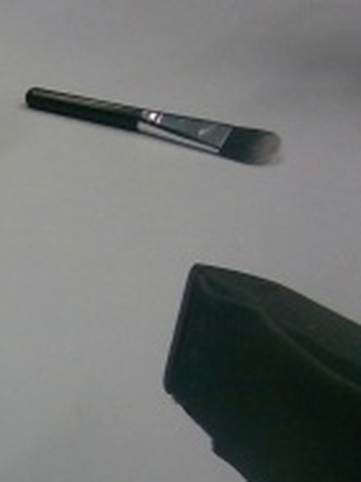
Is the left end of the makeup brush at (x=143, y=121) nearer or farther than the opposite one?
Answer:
Farther
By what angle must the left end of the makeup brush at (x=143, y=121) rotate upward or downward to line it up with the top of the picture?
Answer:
Turn it 12 degrees down
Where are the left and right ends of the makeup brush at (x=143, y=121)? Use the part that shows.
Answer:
(x=26, y=95) and (x=277, y=150)
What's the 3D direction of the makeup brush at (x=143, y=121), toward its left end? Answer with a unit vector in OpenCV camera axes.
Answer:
x=-0.92, y=-0.36, z=0.17
